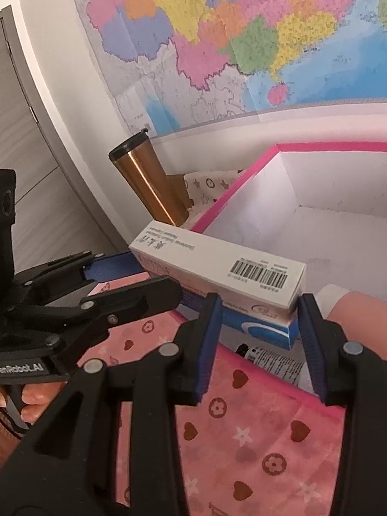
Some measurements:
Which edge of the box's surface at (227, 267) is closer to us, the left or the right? right
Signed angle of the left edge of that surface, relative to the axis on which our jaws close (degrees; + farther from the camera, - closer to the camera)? 10
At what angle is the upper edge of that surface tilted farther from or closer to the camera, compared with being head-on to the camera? farther by 35 degrees
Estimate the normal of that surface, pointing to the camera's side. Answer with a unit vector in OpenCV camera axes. x=-0.36, y=-0.58, z=-0.73
